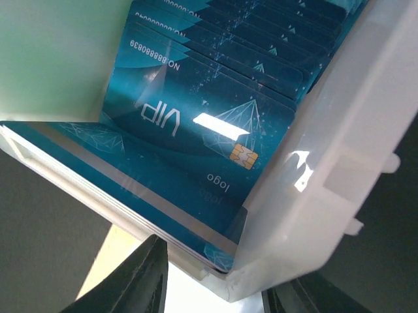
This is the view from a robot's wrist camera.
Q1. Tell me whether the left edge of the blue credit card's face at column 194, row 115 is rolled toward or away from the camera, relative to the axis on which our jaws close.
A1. Away.

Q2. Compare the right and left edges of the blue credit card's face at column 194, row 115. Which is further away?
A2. Left.

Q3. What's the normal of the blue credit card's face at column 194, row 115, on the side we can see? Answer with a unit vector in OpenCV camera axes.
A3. x=-0.29, y=0.06, z=-0.96

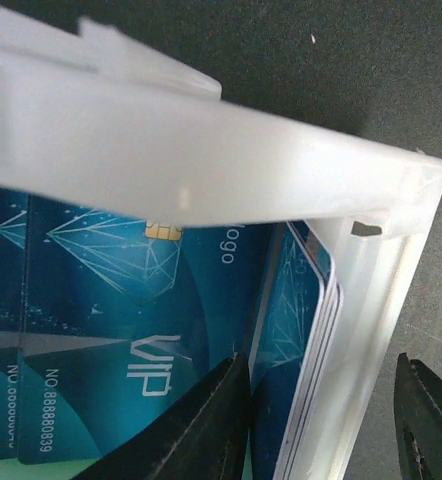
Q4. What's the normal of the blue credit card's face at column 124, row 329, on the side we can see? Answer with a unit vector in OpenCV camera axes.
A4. x=0.01, y=0.25, z=-0.97

